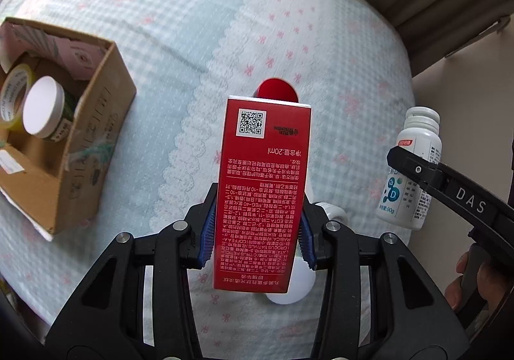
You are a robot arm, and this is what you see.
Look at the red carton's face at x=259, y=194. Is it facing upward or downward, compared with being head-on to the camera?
down
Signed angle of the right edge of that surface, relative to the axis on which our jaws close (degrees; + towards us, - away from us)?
-2
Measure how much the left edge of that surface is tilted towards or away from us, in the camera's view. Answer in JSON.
{"direction": "towards", "degrees": 3}
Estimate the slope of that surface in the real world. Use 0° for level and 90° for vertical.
16°
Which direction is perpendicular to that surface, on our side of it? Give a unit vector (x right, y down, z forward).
x=0.05, y=0.13, z=-0.99
